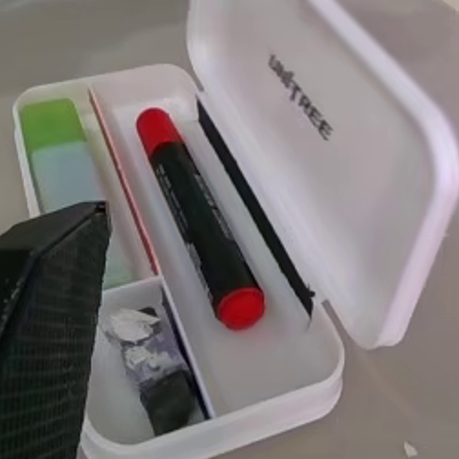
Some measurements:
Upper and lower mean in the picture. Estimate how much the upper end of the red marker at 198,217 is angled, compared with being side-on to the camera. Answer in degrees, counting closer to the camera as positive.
-46
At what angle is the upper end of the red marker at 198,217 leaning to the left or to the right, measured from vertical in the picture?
Left by 26 deg.
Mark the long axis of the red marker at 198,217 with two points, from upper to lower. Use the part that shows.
147,110 and 250,326
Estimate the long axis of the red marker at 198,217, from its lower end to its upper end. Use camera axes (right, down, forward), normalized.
(-0.34, -0.66, 0.67)
